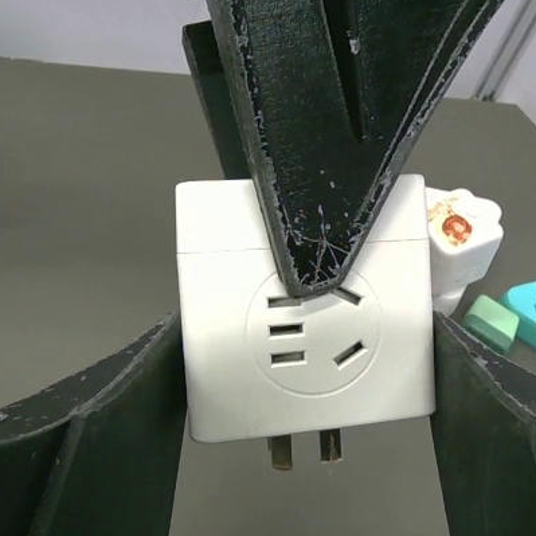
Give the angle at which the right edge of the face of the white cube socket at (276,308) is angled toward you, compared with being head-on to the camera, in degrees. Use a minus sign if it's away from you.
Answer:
-4
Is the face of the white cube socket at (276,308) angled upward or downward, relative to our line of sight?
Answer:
down
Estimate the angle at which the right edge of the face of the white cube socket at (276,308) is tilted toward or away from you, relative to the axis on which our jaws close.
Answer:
8 degrees away
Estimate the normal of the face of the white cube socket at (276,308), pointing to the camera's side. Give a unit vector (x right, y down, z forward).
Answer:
[0.04, 0.08, -1.00]
